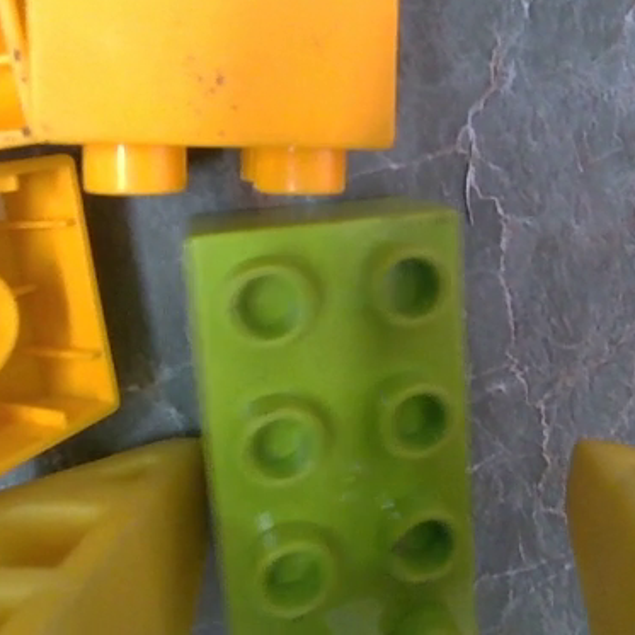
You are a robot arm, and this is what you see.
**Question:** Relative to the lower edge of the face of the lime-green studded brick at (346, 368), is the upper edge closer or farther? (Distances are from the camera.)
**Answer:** Closer

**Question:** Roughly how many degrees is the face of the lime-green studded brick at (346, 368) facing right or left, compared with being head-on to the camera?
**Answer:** Right by 13 degrees

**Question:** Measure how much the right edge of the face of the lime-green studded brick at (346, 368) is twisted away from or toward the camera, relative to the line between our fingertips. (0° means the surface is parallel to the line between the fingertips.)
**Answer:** Away by 16 degrees

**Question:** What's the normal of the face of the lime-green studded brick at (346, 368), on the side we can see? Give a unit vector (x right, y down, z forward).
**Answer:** x=0.17, y=0.29, z=-0.94

